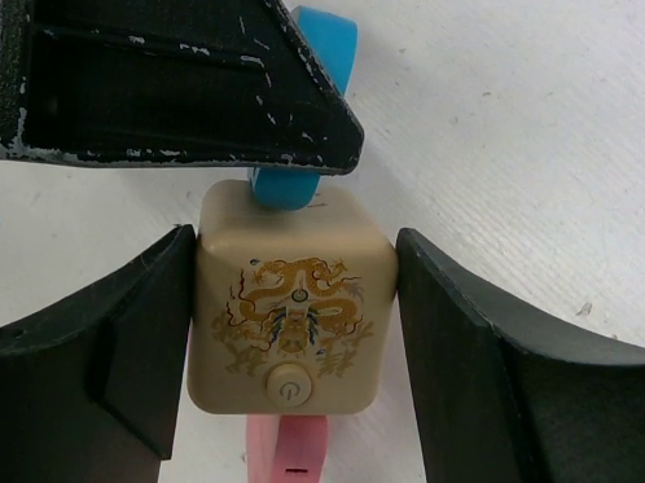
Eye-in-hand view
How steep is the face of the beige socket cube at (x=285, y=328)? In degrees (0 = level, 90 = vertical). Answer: 30 deg
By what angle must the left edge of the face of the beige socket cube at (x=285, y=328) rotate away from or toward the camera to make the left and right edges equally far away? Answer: turn it away from the camera by 3 deg
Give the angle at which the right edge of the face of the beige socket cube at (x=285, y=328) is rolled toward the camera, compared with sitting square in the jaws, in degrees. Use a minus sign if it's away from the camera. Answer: -4
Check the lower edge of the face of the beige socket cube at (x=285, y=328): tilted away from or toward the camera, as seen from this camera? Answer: away from the camera
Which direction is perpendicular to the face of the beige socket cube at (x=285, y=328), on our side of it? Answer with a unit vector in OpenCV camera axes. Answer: (0.11, 0.39, -0.91)
